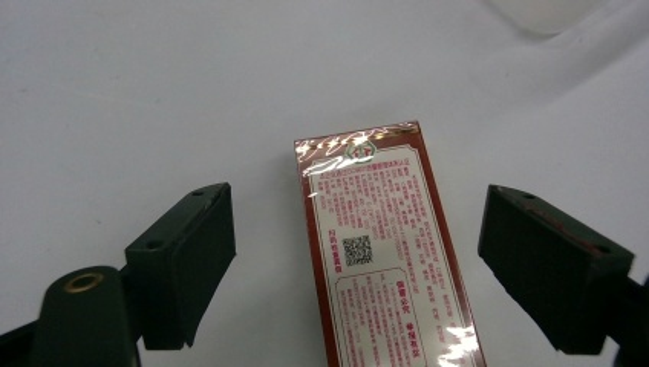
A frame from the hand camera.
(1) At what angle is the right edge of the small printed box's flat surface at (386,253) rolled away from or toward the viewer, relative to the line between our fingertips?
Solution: Toward by 3 degrees.
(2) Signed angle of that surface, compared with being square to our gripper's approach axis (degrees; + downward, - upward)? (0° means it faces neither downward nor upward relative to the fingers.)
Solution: -36
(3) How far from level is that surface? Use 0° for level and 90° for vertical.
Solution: 1 degree.
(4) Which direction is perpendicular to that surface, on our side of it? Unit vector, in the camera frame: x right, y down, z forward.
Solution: (-0.05, -0.32, -0.95)
